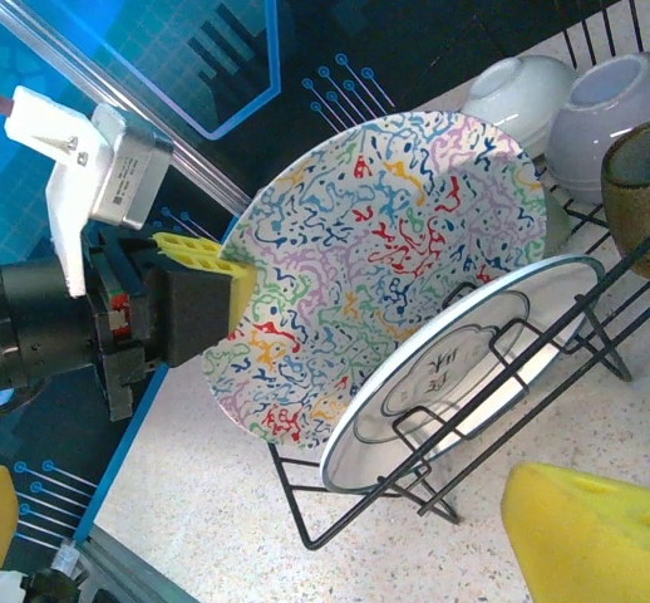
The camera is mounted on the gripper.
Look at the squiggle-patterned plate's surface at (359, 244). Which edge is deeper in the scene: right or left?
the right edge
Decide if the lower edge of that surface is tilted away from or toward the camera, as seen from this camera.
away from the camera
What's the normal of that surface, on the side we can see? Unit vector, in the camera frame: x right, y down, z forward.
(0.39, 0.51, -0.77)
